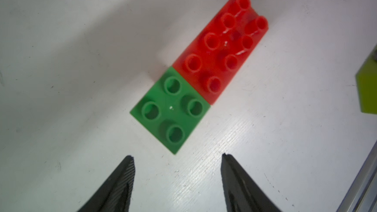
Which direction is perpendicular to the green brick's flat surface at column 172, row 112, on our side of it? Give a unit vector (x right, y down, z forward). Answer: x=0.23, y=0.04, z=-0.97
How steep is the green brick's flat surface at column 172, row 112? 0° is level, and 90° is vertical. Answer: 3°
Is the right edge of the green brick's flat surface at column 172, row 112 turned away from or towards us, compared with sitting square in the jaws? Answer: away
